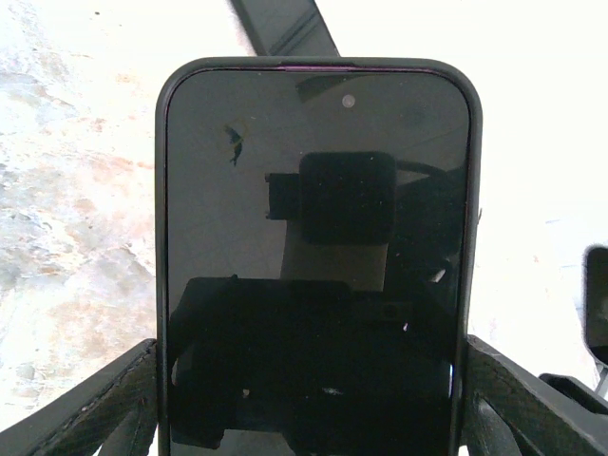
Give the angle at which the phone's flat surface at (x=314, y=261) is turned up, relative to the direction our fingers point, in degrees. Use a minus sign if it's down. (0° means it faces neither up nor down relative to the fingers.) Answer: 23
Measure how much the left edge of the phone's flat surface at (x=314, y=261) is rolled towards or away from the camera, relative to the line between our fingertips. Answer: 2 deg away.
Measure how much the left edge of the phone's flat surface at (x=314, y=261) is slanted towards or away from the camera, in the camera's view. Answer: 1 deg away.
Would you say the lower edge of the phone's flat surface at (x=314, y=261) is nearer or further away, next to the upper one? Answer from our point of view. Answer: Further away.
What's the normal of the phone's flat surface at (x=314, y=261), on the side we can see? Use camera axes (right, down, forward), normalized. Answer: [-0.04, 0.07, -1.00]
